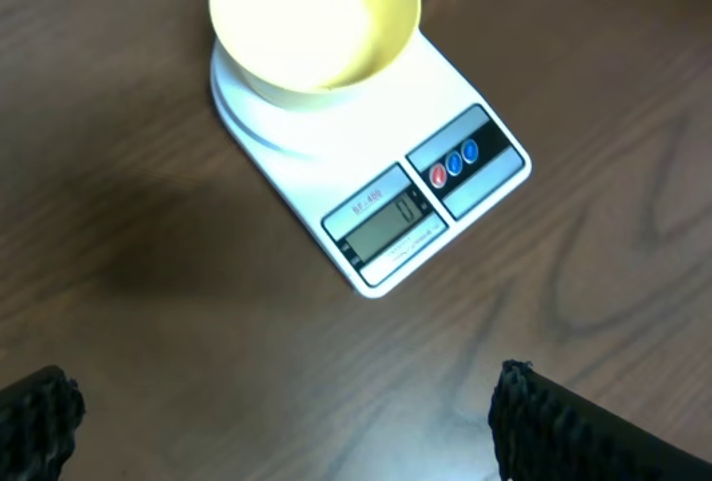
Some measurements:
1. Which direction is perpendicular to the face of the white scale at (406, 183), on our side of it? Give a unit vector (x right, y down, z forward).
[0.22, -0.14, -0.96]
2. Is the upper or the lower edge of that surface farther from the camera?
the upper edge
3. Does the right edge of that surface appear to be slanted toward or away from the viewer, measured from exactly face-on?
away from the viewer
